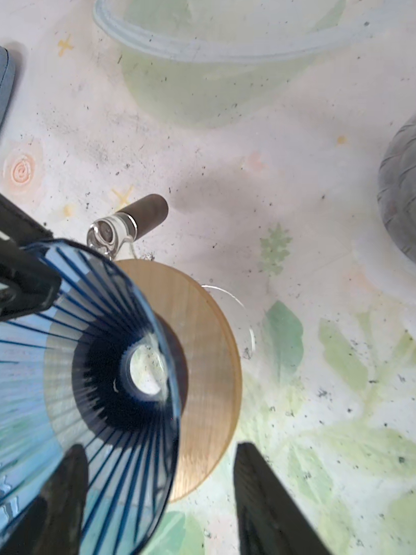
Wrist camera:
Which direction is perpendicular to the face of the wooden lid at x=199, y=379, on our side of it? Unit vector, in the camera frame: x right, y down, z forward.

(-0.28, -0.10, -0.95)

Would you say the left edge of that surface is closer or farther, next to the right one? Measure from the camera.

farther

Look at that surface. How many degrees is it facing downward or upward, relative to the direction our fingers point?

35° up

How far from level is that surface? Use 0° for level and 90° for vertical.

2°

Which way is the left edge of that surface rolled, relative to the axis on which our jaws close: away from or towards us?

away

